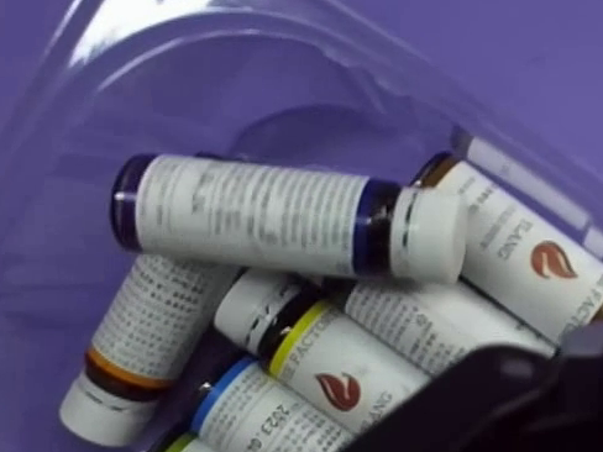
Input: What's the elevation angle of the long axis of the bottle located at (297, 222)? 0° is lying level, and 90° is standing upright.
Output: 1 degree
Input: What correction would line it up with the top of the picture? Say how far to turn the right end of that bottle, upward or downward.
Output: turn it up by 6 degrees
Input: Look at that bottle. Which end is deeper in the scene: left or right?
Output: left
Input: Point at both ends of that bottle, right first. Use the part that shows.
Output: (466, 238) and (110, 203)
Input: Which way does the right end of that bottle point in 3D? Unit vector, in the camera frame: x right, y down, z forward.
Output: [0.94, 0.10, -0.31]
